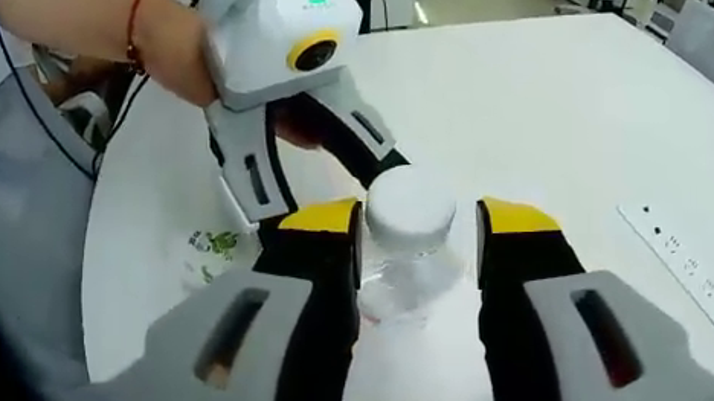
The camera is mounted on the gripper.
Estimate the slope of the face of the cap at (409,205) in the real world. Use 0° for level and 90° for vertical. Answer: 5 degrees
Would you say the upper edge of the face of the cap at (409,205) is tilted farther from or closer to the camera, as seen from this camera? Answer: farther
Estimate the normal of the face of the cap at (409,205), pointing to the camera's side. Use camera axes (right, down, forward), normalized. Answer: (0.03, -0.48, -0.88)
